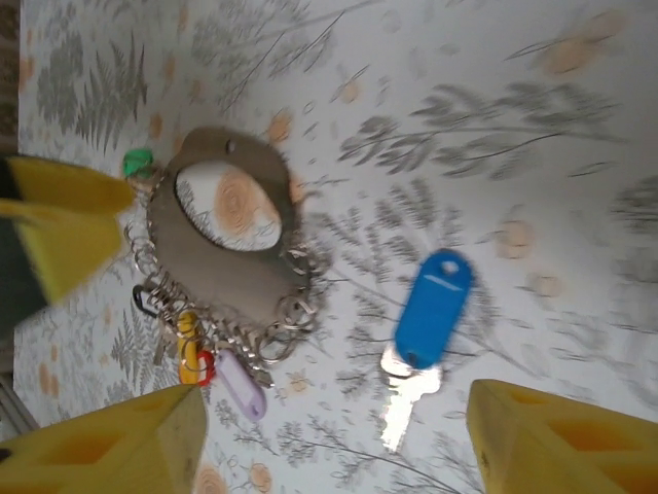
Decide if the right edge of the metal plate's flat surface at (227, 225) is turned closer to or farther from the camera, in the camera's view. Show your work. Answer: Normal (right, down, forward): [-0.64, 0.01, -0.77]
Result: Closer
